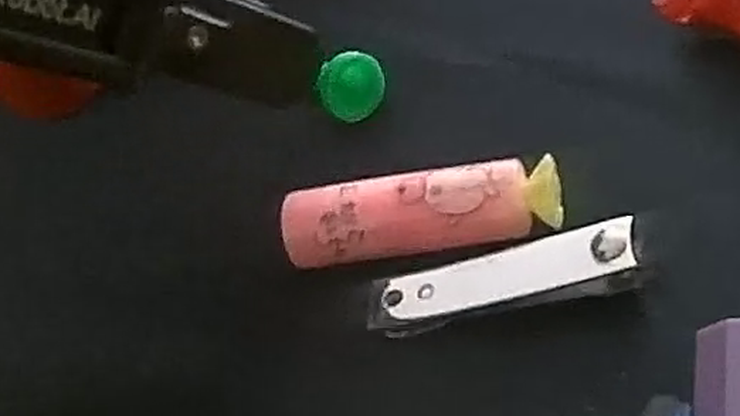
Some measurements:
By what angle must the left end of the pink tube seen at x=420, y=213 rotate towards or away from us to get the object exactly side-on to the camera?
Turn it towards us by 13 degrees.
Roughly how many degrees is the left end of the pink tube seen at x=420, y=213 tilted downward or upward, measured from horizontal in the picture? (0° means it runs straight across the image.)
Down by 9 degrees.
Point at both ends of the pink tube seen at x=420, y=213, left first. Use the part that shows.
x=281, y=237 and x=560, y=190
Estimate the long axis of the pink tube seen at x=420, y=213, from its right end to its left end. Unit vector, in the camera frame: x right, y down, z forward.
x=-0.95, y=0.16, z=0.26
